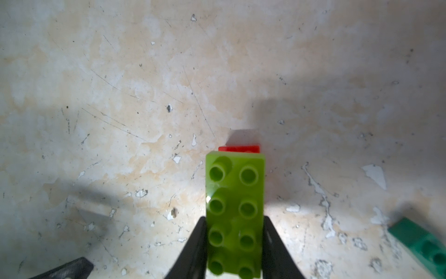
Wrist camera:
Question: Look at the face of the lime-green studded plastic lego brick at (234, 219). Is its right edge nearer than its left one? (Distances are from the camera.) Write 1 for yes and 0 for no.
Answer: 1

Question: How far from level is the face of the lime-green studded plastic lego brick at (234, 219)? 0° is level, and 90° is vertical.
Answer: 3 degrees.

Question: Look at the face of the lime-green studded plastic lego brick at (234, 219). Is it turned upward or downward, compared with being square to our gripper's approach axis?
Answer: Up.

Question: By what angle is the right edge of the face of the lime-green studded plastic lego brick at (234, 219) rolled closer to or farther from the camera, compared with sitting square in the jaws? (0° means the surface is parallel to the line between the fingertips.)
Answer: 9 degrees closer.

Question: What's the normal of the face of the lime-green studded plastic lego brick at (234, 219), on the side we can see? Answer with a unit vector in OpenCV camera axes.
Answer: x=-0.21, y=0.06, z=-0.98

